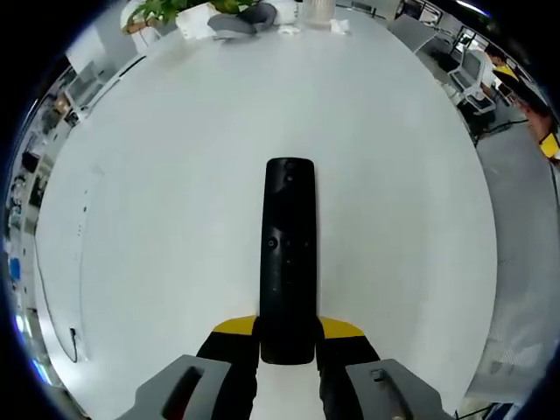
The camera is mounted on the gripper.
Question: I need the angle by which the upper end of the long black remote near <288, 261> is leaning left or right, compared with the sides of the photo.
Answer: 1 degree left

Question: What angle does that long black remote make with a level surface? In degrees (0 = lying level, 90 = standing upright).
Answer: 1 degree

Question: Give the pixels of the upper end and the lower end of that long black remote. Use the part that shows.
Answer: <286, 157> and <290, 364>

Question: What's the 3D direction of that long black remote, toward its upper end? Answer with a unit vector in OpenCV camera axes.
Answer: [0.00, -0.95, 0.30]

